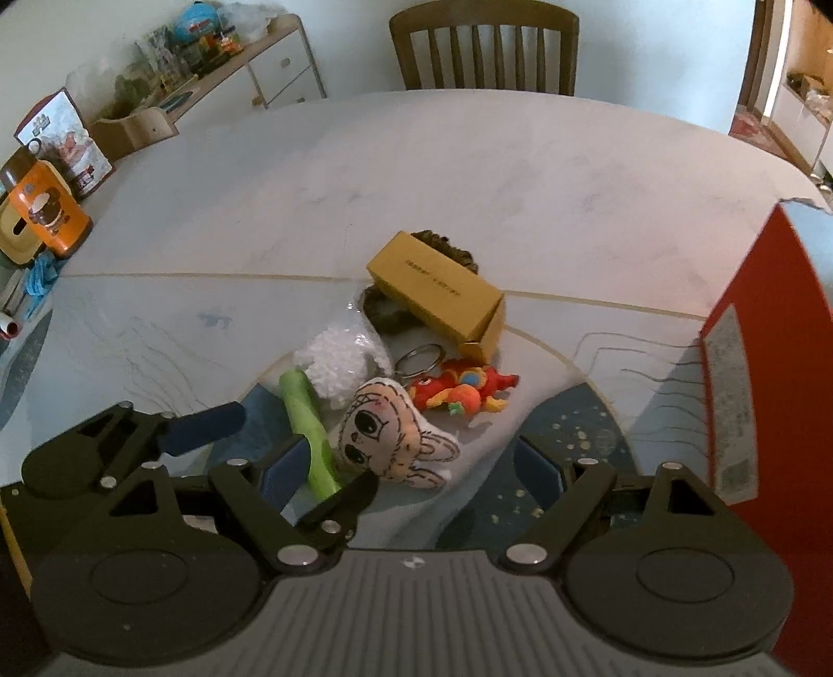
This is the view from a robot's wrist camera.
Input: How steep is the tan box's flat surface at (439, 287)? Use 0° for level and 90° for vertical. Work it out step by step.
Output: Normal (right, down, forward): (-0.21, -0.36, -0.91)
Up: (-0.16, -0.50, -0.85)
Result: 10 degrees.
